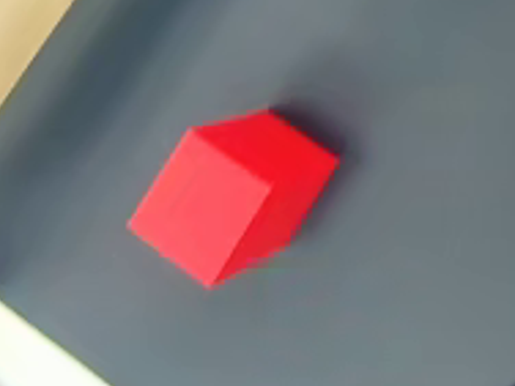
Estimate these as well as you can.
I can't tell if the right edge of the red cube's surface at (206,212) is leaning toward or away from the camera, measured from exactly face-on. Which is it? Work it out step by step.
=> Normal (right, down, forward): (-0.58, 0.20, -0.79)
Result: toward the camera
